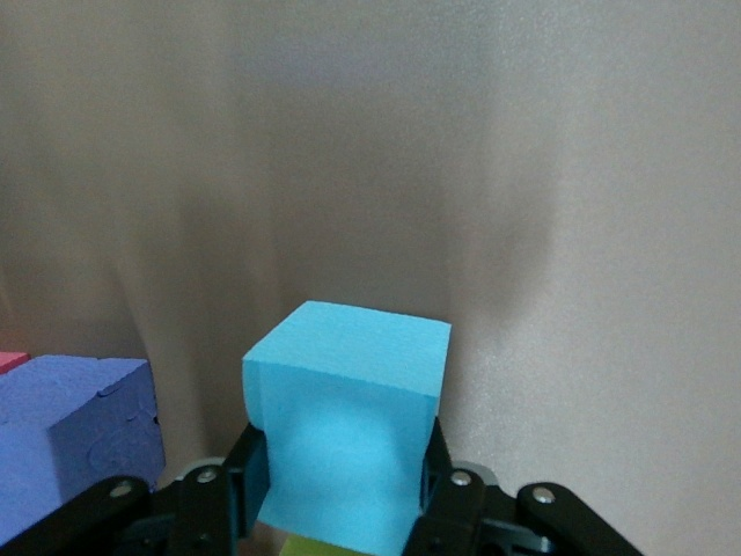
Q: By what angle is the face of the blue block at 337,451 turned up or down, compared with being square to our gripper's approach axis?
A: Down by 10°
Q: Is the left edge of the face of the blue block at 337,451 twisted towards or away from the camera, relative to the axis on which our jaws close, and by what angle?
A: Away by 11°
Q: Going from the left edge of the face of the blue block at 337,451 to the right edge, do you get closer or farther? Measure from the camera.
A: Closer
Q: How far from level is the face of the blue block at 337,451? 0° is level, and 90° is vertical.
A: 2°
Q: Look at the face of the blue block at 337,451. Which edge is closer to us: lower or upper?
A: Upper
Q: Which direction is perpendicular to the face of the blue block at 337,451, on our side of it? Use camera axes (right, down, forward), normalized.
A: x=-0.20, y=0.25, z=-0.95
